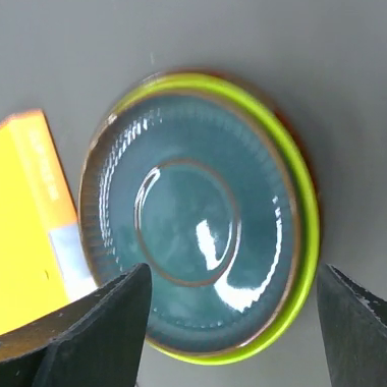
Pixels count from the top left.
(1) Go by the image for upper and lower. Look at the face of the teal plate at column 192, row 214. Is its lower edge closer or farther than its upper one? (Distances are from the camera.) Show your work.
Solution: Normal (right, down, forward): (-0.56, 0.09, -0.83)
Result: Farther.
